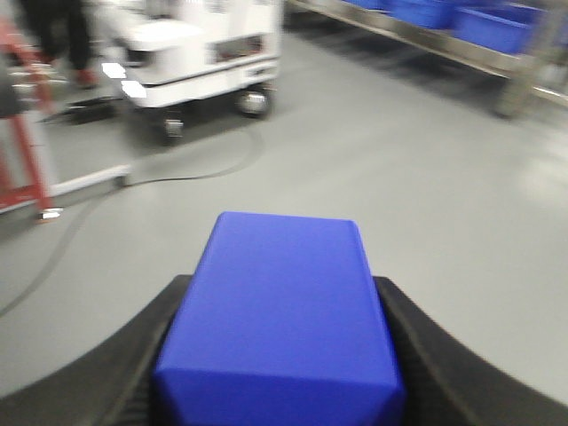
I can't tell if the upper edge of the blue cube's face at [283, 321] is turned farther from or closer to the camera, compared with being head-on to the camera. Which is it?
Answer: Farther.
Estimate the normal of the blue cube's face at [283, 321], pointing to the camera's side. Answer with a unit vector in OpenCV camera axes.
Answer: (0.05, -0.88, -0.47)
